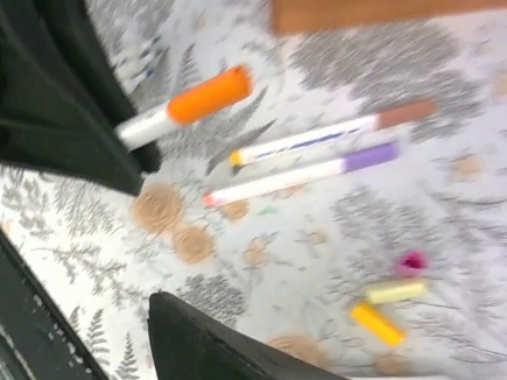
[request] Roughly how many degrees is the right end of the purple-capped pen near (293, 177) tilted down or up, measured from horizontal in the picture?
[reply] 15 deg up
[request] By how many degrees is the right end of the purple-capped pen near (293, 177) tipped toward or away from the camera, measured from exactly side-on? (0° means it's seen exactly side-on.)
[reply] 4 deg away
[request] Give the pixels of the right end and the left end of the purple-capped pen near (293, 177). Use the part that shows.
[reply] (399, 149) and (204, 201)
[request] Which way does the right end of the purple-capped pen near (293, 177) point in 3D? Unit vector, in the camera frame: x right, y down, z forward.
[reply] (0.97, -0.26, 0.01)
